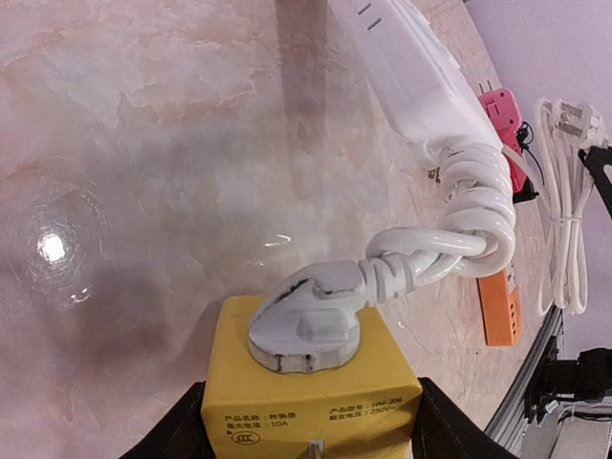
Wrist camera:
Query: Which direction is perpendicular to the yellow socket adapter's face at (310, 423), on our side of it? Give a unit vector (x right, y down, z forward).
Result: x=0.11, y=0.20, z=-0.97
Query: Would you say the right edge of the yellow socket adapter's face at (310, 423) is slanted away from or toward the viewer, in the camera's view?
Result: Away
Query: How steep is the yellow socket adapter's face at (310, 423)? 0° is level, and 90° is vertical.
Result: 36 degrees
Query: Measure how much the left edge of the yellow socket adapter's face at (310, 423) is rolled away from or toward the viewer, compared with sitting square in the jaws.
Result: Toward by 7 degrees
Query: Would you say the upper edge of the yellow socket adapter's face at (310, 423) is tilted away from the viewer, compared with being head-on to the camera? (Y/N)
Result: N
